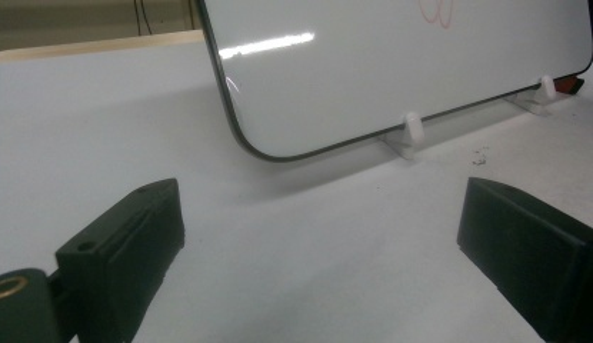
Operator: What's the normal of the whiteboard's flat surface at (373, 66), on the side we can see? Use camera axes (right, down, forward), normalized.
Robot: [0.40, 0.00, -0.92]
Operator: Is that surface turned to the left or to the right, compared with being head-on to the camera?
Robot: right
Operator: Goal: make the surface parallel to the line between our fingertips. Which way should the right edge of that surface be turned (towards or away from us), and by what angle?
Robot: turn it towards us by 22 deg
